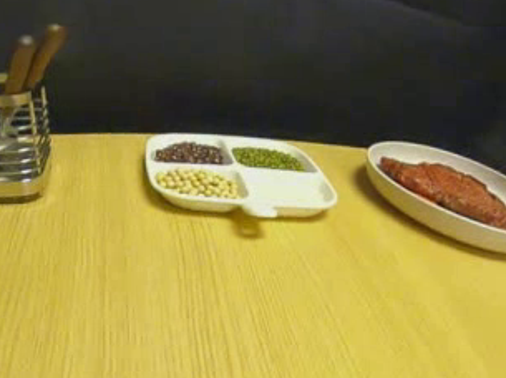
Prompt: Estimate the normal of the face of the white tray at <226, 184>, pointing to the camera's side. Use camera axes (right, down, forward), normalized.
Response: (0.14, -0.88, -0.46)

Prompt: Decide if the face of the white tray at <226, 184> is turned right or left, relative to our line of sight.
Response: Right

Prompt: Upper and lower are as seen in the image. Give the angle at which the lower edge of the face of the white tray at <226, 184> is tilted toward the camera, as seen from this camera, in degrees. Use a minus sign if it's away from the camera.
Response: 63

